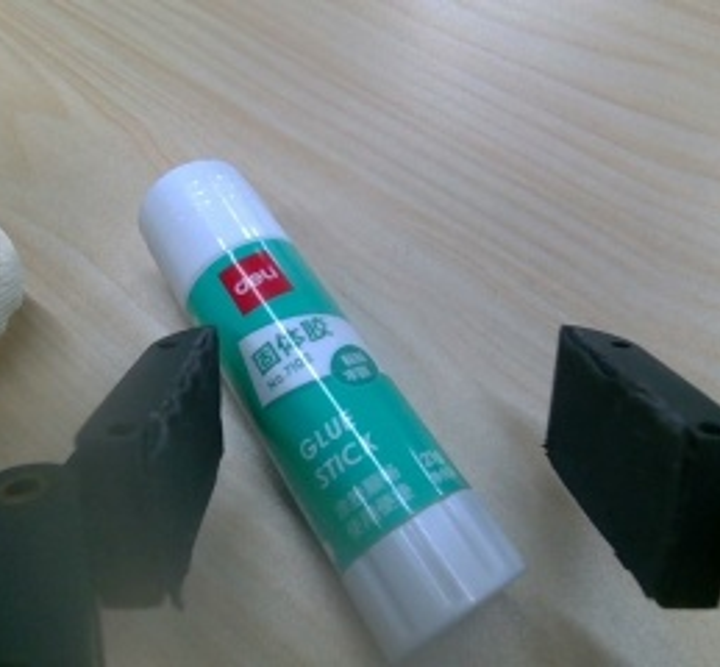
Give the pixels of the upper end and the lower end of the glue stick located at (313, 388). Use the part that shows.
(175, 169) and (459, 618)
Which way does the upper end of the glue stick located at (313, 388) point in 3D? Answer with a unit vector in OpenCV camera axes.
x=-0.53, y=-0.75, z=0.40
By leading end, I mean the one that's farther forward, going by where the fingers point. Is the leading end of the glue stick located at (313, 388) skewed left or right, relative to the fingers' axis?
Left.
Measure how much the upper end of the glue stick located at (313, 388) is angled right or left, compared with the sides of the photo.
32 degrees left.
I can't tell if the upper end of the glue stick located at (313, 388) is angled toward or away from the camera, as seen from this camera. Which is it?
Away from the camera.
